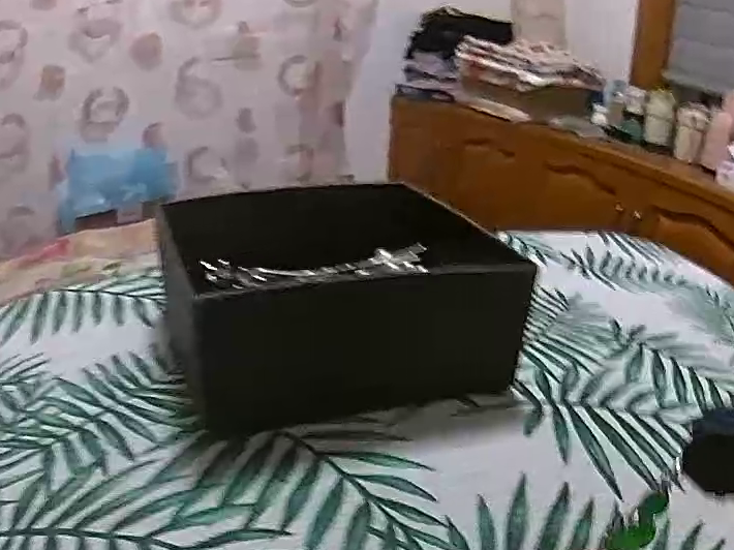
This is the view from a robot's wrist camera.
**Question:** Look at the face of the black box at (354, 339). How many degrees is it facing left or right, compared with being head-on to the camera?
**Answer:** Right by 23 deg.

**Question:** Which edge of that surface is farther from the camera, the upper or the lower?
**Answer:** The lower edge.

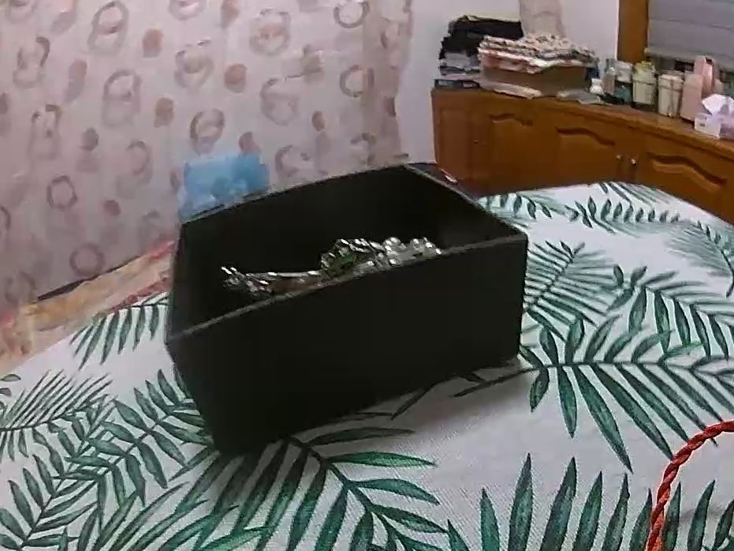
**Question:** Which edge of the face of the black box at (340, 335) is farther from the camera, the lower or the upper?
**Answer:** The lower edge.

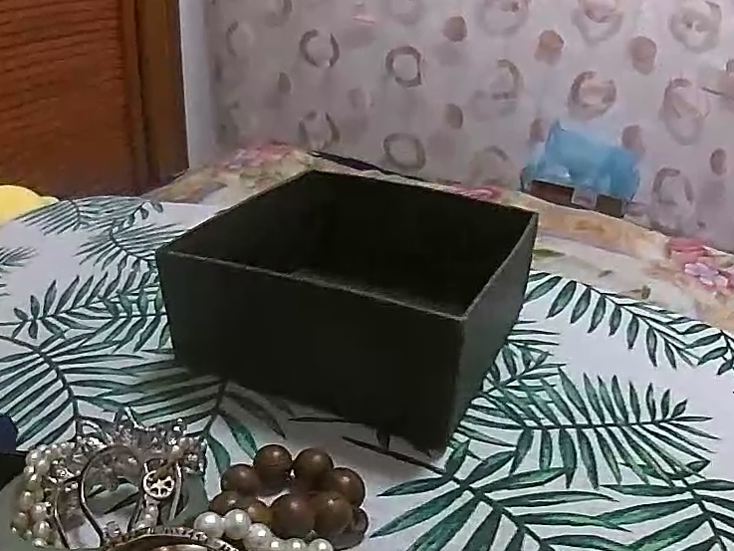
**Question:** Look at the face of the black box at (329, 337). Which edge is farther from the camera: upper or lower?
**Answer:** The lower edge.

